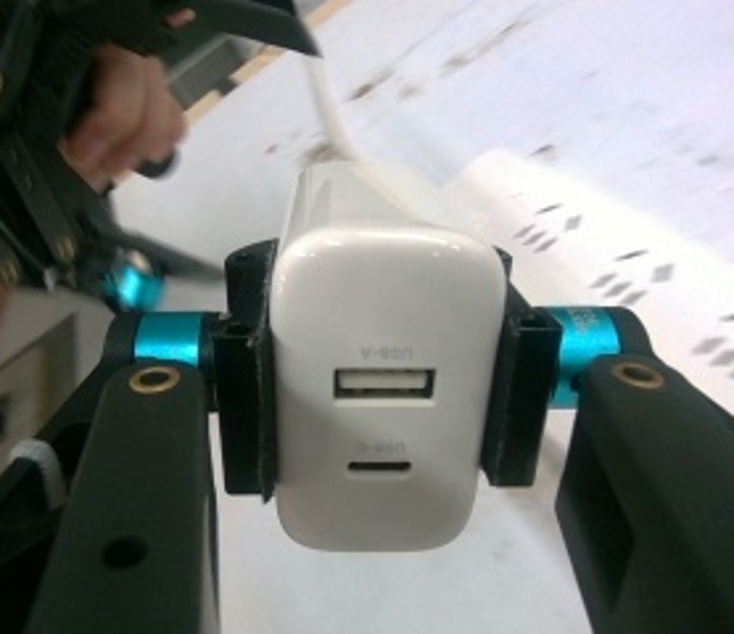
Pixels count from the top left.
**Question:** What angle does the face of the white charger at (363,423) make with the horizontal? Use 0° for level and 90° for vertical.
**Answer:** 63°

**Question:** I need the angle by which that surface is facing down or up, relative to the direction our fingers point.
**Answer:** 4° down

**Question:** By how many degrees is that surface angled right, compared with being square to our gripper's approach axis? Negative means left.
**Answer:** -2

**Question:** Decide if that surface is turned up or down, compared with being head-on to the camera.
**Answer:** Down

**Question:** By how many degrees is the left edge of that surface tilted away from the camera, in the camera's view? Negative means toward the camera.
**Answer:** -3

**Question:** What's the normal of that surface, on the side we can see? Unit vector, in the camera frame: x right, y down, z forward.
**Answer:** x=0.06, y=0.37, z=-0.93

